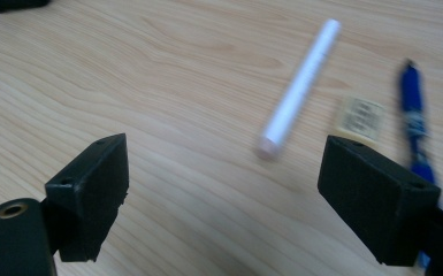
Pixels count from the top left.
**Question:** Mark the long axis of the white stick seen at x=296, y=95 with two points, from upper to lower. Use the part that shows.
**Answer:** x=336, y=20 and x=262, y=157

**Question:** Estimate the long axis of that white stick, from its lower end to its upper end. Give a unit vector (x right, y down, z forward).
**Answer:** [0.48, -0.72, 0.50]

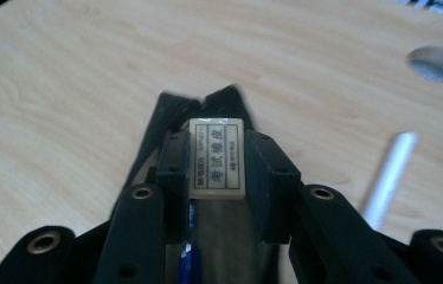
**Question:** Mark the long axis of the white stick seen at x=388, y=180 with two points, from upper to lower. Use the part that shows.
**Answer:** x=409, y=132 and x=367, y=226

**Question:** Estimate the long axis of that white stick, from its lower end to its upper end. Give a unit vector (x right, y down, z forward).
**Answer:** [0.56, -0.73, 0.40]

